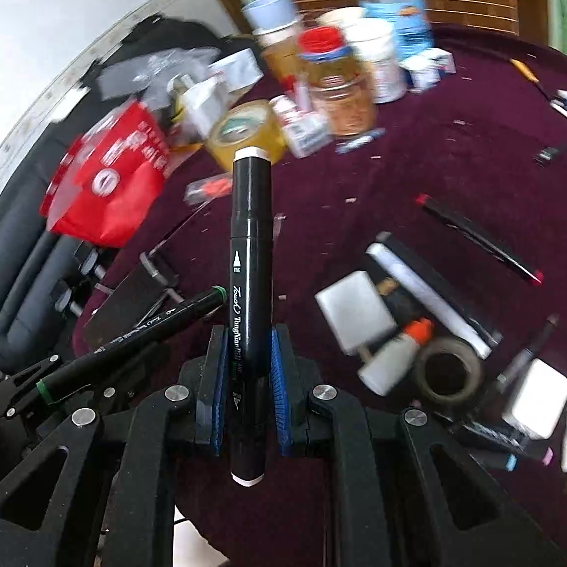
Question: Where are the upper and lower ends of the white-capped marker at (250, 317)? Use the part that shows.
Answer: (251, 147) and (247, 486)

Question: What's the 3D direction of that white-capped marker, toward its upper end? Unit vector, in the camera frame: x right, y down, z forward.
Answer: (0.00, -1.00, 0.04)

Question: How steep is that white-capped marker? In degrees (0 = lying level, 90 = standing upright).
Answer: 20 degrees

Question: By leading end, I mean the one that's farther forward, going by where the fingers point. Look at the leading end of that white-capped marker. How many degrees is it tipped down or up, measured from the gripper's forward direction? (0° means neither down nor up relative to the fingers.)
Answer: 68 degrees up

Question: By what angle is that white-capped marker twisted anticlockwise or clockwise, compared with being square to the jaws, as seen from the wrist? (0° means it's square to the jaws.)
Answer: 1 degree clockwise

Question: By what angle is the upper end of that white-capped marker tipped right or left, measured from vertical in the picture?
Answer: 1 degree right

